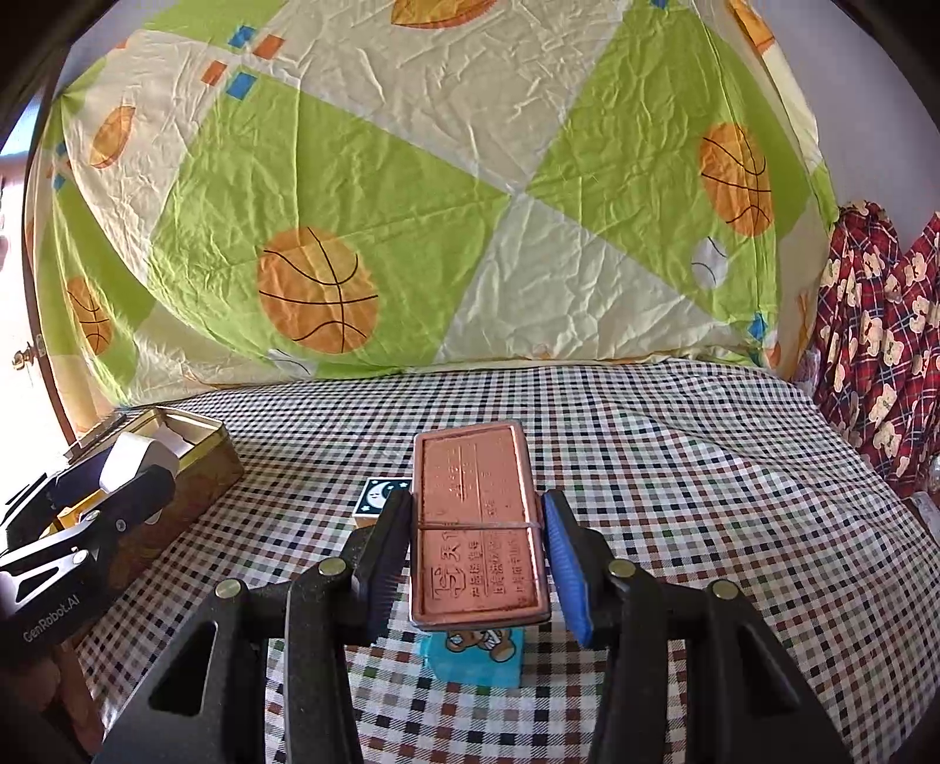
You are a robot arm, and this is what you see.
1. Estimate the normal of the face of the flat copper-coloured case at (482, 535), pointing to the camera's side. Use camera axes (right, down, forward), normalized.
(-0.11, -0.72, -0.69)
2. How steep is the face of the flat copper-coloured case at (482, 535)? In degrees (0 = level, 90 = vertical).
20°
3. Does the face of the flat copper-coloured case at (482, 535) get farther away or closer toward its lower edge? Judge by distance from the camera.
closer
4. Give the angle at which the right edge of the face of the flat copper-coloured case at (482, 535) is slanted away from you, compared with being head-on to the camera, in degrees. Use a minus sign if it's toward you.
-5
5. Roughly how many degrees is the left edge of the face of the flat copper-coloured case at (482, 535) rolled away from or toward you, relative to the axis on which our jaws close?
6° away from me
